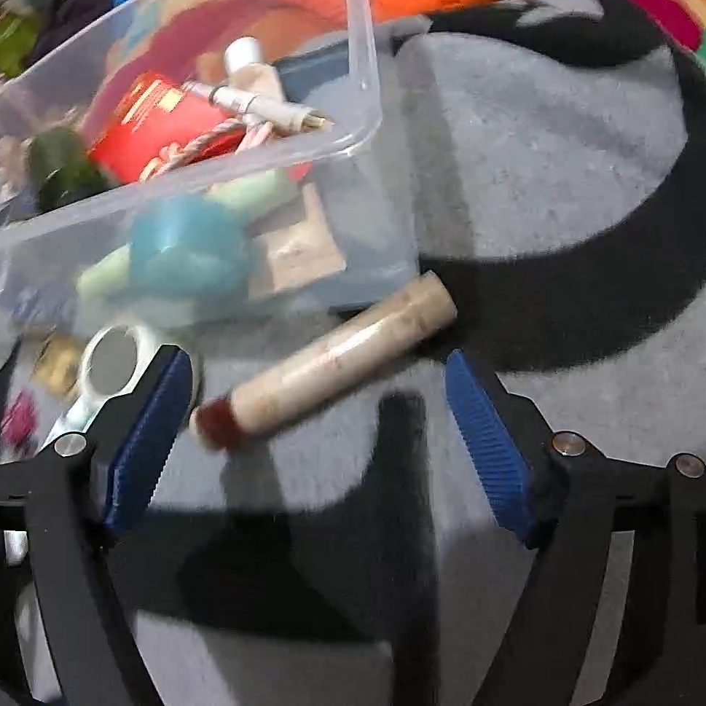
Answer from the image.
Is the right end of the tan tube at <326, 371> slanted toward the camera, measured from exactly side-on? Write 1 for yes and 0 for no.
1
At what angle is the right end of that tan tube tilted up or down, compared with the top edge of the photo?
Up by 31 degrees.
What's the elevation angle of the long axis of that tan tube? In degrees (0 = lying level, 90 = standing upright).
0 degrees.
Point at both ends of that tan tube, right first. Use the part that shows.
<449, 293> and <199, 441>
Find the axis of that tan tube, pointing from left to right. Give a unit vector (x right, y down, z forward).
[0.85, -0.52, -0.10]
